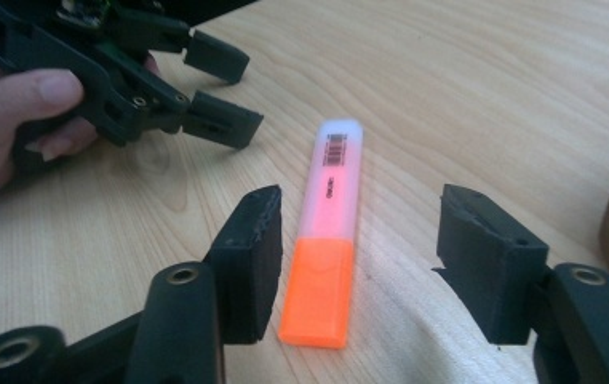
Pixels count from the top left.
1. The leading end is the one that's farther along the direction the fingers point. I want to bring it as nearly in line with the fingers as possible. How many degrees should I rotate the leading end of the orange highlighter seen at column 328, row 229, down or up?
Turn it 34 degrees down.
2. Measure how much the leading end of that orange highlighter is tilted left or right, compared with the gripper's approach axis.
8 degrees right.
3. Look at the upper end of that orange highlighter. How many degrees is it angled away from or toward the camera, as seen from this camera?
35 degrees away.
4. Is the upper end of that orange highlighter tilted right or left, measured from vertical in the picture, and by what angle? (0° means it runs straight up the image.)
8 degrees right.
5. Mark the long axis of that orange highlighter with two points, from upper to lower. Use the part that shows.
column 343, row 119 and column 311, row 346
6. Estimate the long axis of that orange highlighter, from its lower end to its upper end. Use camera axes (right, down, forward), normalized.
x=0.16, y=-0.78, z=0.60
